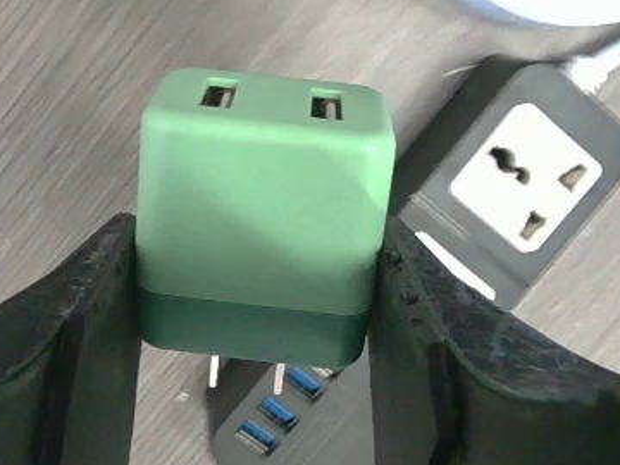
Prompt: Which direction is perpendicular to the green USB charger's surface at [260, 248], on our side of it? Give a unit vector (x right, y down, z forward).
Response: [-0.02, 0.47, -0.88]

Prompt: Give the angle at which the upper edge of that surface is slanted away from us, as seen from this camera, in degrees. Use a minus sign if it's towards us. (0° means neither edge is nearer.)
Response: -30

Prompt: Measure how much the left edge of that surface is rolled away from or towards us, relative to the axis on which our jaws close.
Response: 5 degrees away

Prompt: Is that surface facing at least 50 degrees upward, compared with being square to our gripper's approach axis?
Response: No

